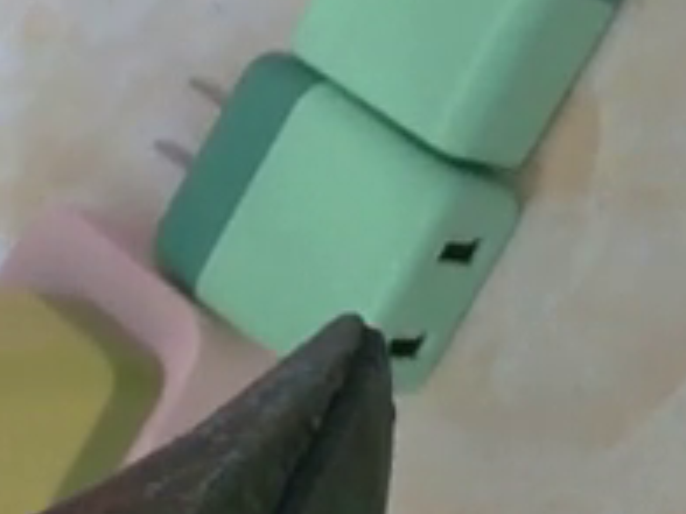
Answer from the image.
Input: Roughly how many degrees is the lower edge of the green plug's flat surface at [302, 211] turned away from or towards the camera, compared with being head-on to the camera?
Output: 6 degrees towards
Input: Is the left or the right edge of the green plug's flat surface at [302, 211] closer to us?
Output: Right
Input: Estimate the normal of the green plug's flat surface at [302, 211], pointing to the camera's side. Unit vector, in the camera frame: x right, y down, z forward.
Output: (-0.51, -0.06, -0.86)
